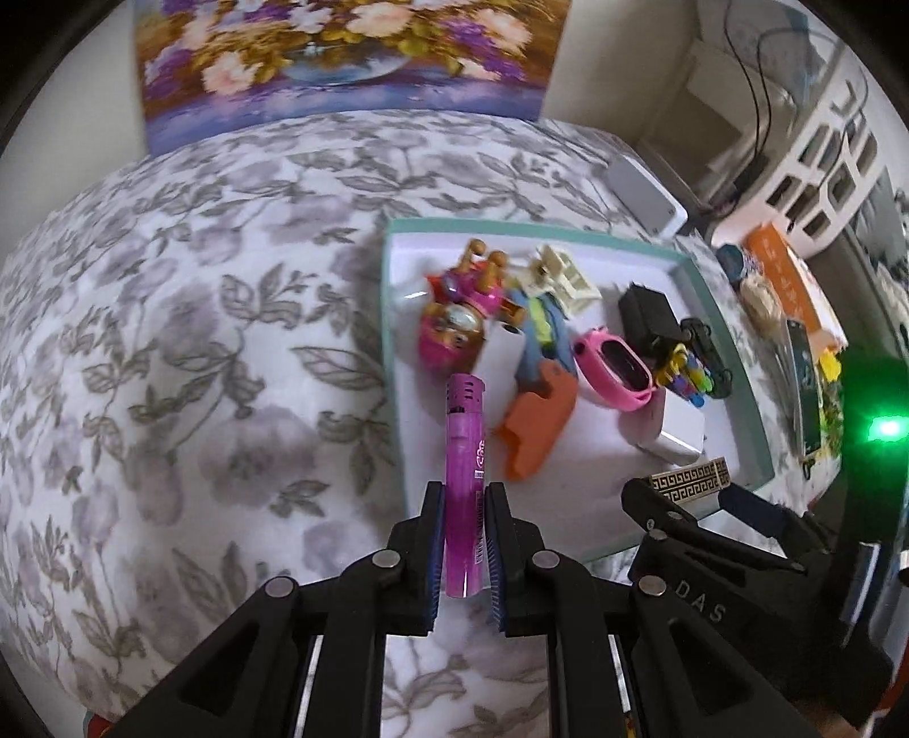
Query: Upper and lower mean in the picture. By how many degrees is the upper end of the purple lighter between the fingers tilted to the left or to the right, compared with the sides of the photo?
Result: 1 degree right
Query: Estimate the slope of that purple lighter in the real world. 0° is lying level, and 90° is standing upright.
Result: 11 degrees
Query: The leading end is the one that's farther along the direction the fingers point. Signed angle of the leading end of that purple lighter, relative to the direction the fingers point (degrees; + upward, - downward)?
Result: 64
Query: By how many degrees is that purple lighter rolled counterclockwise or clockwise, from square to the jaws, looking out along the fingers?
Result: 1 degree CW
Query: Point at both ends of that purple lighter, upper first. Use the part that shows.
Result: (466, 373) and (461, 597)
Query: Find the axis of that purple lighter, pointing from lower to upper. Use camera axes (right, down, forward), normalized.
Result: [0.03, -0.96, 0.27]
